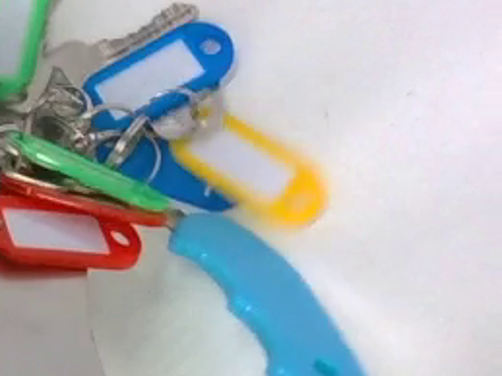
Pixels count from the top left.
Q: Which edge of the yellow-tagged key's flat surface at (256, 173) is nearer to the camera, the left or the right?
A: Left
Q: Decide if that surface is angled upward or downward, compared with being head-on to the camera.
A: Up
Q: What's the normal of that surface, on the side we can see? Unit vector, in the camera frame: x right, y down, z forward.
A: (0.14, -0.20, -0.97)
